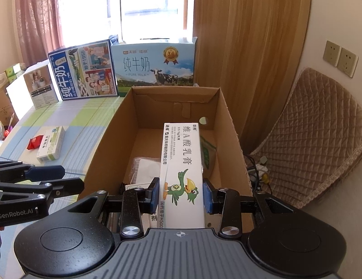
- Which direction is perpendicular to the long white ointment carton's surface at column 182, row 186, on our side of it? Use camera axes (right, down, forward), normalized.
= (-0.02, -0.65, -0.76)
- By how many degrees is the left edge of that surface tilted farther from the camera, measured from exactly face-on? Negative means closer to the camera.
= 1
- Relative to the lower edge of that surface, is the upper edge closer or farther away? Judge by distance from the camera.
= farther away
